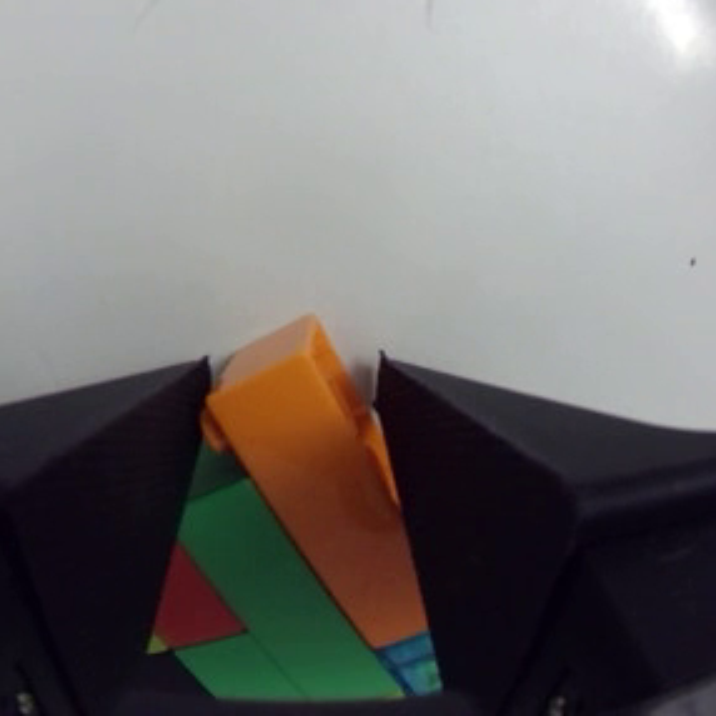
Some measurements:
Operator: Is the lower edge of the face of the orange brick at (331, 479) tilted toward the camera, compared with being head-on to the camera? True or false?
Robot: False
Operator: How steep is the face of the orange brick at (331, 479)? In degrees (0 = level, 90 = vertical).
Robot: 7°
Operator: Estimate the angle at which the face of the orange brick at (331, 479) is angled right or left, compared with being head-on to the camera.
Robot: 6° right
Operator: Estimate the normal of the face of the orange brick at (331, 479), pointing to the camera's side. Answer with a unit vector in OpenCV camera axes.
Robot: x=0.13, y=0.35, z=-0.93
